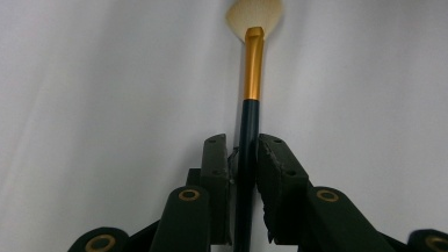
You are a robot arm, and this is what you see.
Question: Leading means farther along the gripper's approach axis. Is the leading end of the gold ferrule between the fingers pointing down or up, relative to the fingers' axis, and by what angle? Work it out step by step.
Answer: Ends: upper <255, 27>; lower <251, 99>
Axis, lower to upper (right, down, forward): x=0.07, y=-0.98, z=0.18
Fingers: x=-0.01, y=-0.25, z=0.97
Result: 65° up

